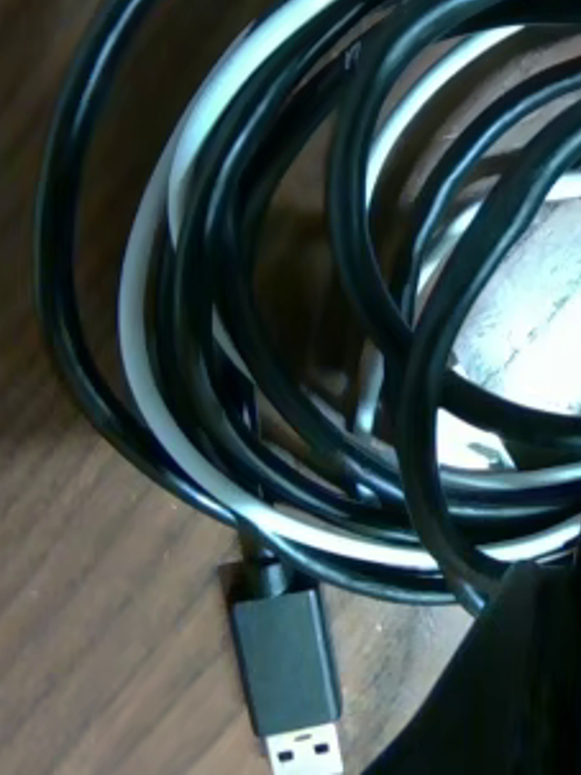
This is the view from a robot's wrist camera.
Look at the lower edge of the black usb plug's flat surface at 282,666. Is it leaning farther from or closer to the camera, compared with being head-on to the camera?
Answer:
Farther
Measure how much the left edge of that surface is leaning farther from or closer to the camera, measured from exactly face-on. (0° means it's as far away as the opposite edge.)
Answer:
Farther by 7°
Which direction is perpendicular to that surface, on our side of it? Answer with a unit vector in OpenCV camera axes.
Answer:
[-0.12, 0.31, -0.94]
